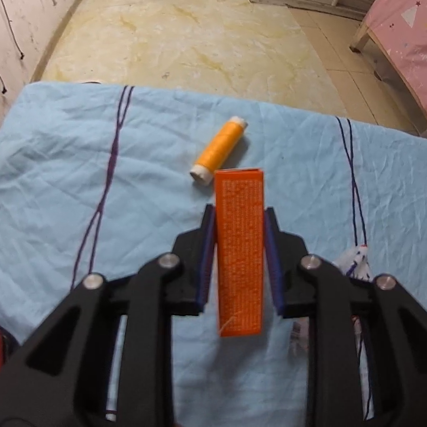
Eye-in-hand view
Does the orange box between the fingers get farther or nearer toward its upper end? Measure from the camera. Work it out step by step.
Ends: upper (x=240, y=169); lower (x=239, y=336)
Axis, lower to upper (right, down, forward): (-0.01, -0.97, -0.22)
Result: nearer

